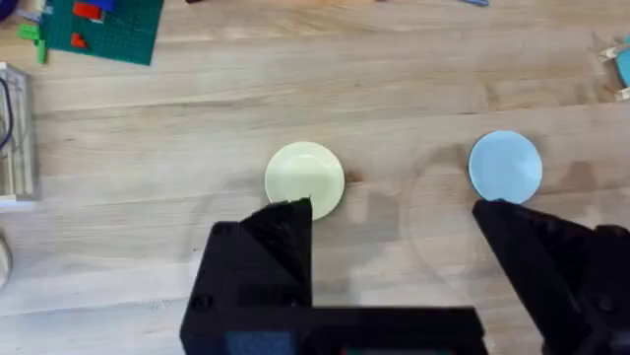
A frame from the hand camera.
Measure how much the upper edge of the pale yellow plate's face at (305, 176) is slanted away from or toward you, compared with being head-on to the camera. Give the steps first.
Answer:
Normal (right, down, forward): x=0.03, y=-0.07, z=-1.00
Result: 4 deg away
